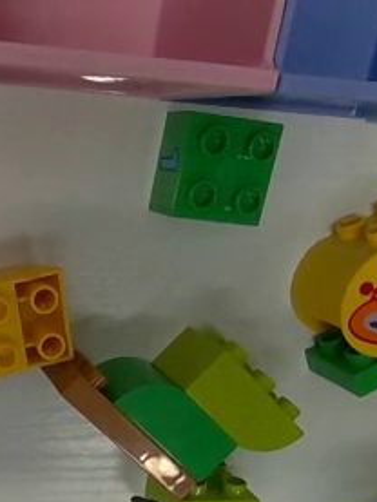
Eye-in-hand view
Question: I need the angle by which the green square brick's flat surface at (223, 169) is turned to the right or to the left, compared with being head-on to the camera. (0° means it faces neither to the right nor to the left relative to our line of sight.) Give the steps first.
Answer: Normal (right, down, forward): (0.41, 0.21, -0.89)
Result: to the right by 27°

